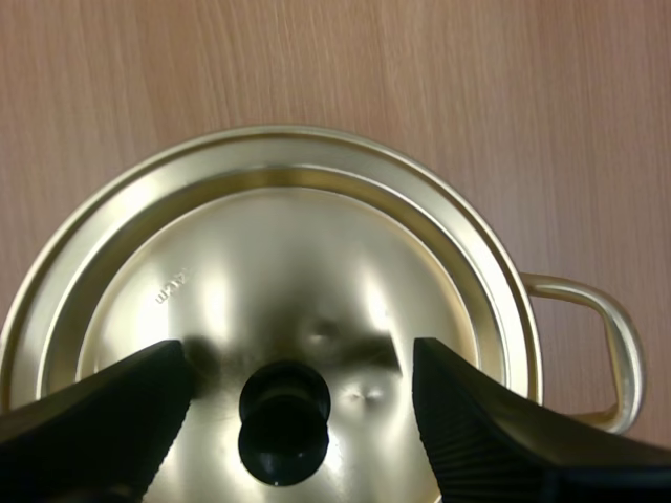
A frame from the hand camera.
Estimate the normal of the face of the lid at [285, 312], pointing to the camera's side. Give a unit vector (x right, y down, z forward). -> (0.11, -0.04, -0.99)
